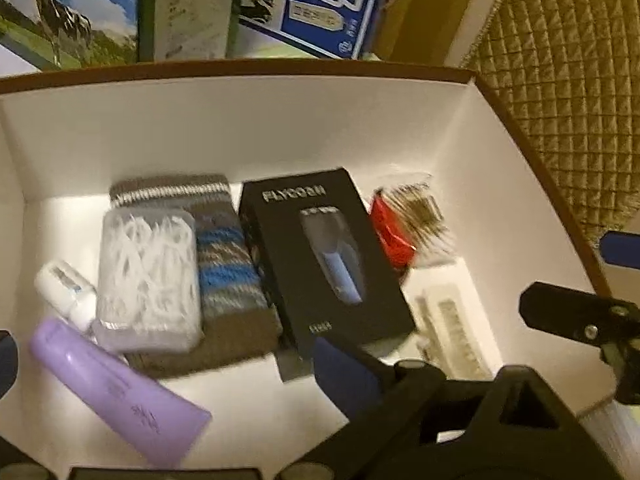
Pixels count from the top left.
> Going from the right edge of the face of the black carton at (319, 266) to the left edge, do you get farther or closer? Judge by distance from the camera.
Closer
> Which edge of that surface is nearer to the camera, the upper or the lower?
The lower edge
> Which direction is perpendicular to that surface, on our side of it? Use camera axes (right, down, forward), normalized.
x=0.28, y=-0.54, z=-0.79
